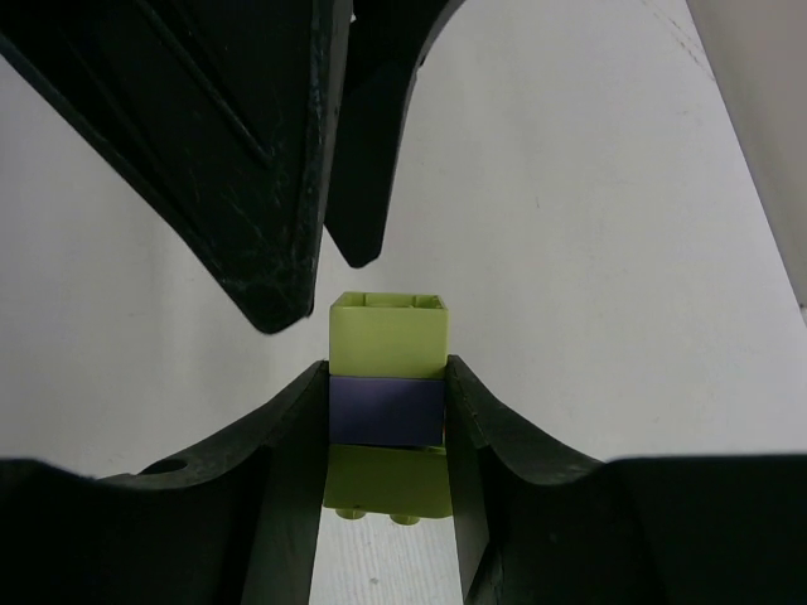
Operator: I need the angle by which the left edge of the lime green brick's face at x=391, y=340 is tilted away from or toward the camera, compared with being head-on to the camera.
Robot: 2 deg away
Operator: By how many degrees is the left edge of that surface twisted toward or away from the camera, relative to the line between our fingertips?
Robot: 0 deg
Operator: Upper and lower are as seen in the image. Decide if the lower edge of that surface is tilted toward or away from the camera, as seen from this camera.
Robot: away
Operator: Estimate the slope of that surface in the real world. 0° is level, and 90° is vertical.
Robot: 30 deg
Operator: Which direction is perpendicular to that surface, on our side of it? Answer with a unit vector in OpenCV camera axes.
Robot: [0.00, 0.15, -0.99]
